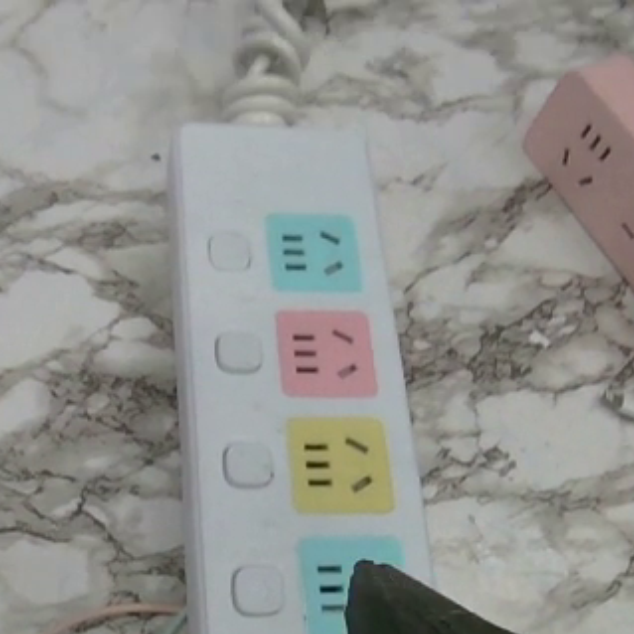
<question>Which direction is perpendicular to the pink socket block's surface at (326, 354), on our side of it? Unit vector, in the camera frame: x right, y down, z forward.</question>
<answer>[0.26, -0.51, -0.82]</answer>
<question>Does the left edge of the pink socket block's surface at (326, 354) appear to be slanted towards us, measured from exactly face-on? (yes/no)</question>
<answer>yes</answer>
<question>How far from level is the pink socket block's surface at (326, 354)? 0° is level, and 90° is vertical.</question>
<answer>3 degrees</answer>
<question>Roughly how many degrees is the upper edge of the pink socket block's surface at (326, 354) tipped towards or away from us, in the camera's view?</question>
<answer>away by 29 degrees</answer>
